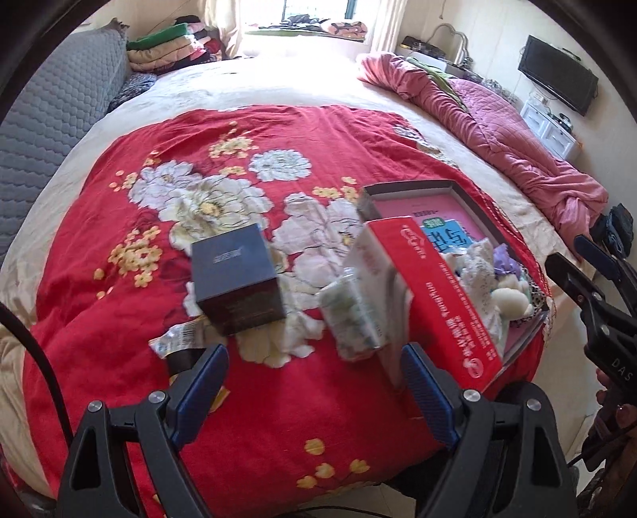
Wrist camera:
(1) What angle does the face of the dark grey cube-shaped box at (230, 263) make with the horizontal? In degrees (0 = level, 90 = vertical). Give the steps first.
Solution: Normal (right, down, forward): [0.01, -0.63, -0.78]
Up: [0.13, -0.58, -0.81]
Result: 8°
